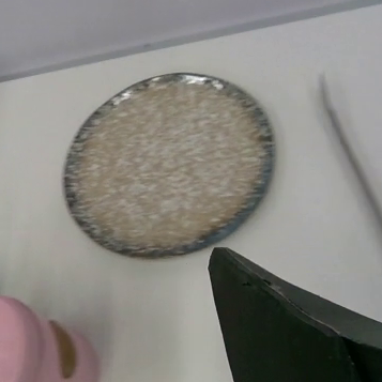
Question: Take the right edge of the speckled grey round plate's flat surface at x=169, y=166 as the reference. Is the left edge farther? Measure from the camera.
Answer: yes

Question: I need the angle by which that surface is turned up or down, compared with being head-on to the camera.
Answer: 31 degrees up

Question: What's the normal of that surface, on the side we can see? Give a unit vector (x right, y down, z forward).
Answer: x=-0.17, y=-0.46, z=-0.87

